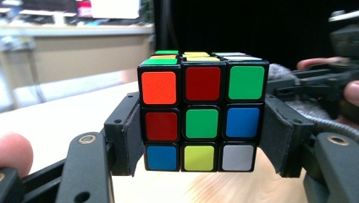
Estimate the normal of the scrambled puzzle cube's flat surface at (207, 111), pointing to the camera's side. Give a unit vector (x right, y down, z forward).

x=-0.04, y=0.29, z=-0.96

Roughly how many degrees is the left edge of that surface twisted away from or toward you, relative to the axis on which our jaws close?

Away by 2°.

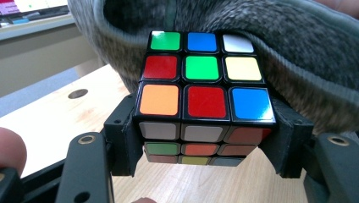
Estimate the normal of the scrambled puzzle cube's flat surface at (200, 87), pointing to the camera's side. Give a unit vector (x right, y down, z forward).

x=0.02, y=-0.48, z=-0.88

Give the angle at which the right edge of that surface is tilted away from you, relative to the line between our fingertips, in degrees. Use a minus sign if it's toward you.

1

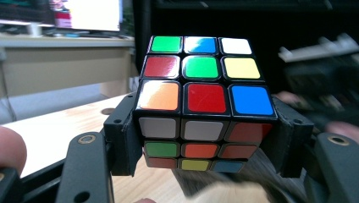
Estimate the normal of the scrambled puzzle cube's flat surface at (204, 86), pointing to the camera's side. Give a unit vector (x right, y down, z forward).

x=0.01, y=-0.61, z=-0.79

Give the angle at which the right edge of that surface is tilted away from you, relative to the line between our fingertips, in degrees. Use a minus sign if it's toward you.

1

